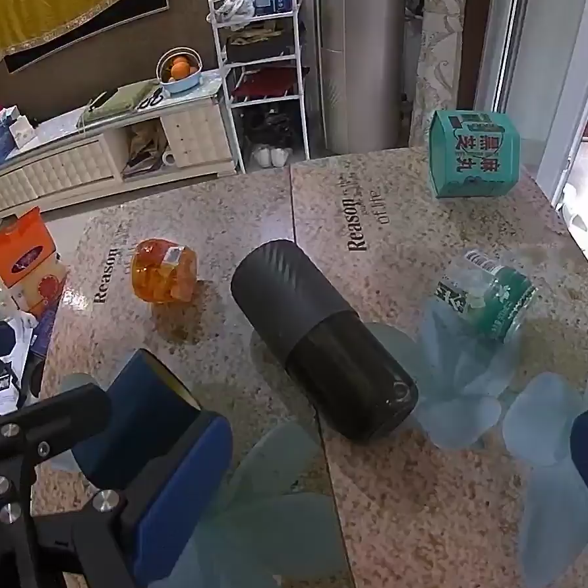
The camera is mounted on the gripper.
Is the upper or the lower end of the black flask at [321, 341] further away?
upper
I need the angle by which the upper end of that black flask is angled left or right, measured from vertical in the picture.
left by 38 degrees
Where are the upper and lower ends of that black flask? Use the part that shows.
[253, 250] and [393, 430]
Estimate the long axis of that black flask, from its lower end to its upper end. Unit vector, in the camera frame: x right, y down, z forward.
(-0.53, -0.69, 0.49)
